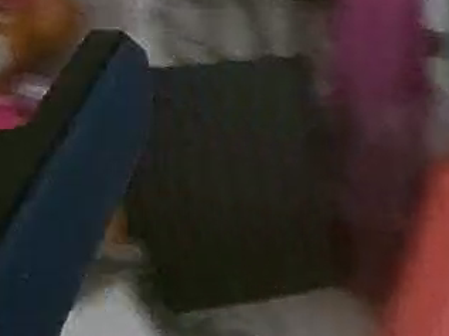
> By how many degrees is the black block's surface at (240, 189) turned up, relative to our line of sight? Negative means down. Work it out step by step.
Normal (right, down, forward): x=0.13, y=0.03, z=-0.99
Result: -3
